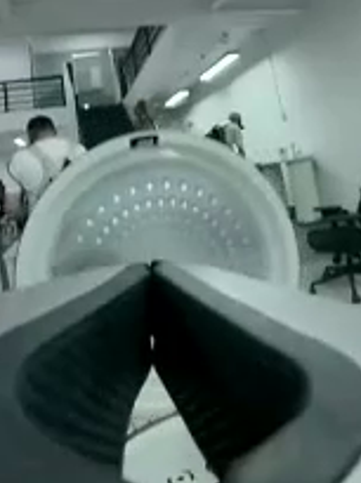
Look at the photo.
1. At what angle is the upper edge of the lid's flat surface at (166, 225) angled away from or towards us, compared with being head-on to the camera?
5 deg towards
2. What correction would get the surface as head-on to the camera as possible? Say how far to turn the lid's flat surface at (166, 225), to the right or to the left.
turn it 11 deg left
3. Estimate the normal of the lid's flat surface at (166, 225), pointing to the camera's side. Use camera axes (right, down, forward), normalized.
[0.24, 0.12, -0.96]
